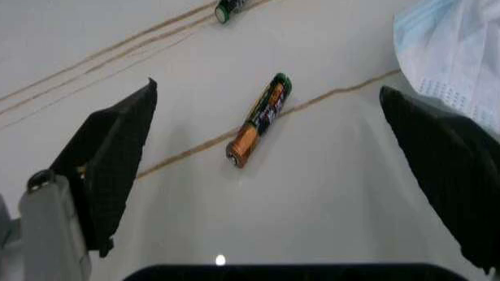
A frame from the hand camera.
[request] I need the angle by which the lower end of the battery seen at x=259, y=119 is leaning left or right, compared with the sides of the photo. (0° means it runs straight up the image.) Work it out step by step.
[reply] Ends: lower x=232, y=163; upper x=287, y=76
Result: Left by 33°.
